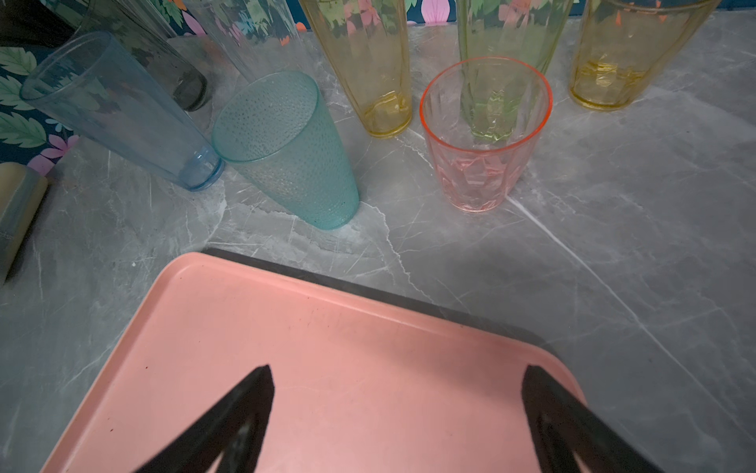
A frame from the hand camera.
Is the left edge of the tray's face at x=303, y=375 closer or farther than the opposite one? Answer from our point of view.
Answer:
farther
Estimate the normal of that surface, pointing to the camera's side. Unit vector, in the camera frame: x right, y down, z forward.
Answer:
[-0.26, -0.41, -0.87]
